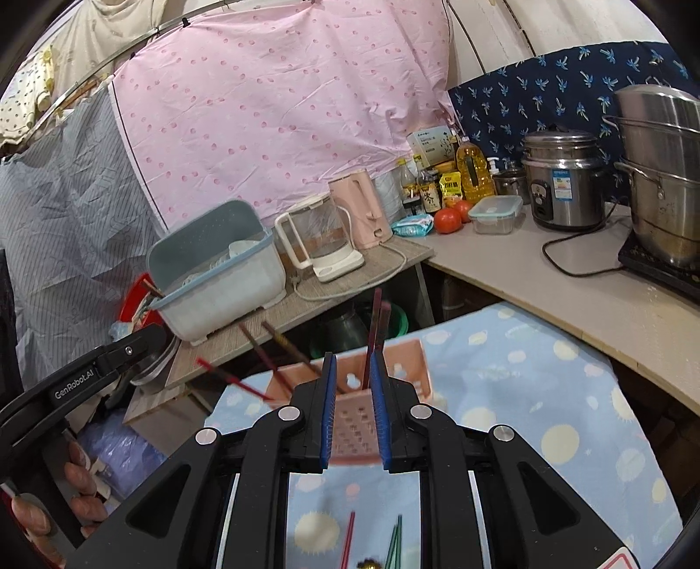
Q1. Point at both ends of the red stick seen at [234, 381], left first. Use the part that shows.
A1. [196, 359] and [272, 401]

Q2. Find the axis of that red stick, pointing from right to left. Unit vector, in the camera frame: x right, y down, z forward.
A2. x=-0.58, y=-0.60, z=-0.55

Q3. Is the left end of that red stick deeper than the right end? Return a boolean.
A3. False

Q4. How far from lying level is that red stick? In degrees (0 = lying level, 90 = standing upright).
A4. 68°.

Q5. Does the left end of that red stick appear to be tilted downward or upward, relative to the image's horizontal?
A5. Upward.

